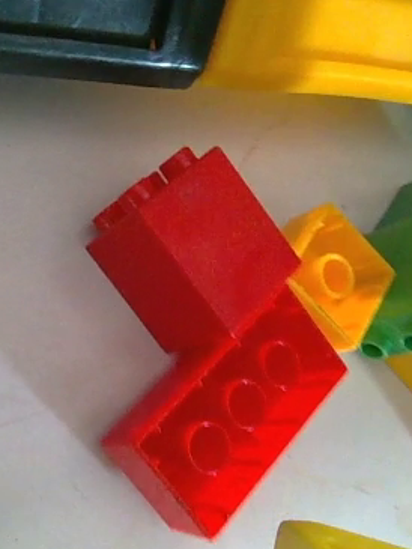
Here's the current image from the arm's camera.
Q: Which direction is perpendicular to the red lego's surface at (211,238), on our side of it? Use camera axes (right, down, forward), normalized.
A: x=0.54, y=-0.23, z=-0.81
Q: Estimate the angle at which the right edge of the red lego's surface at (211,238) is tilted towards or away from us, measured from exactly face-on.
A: 34 deg away from us.
